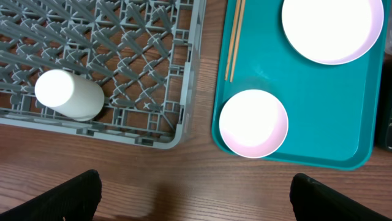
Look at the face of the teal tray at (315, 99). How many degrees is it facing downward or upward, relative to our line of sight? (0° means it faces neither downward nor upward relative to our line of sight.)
5° up.
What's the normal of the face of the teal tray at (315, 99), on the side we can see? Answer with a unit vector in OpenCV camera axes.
[-0.06, -0.03, -1.00]
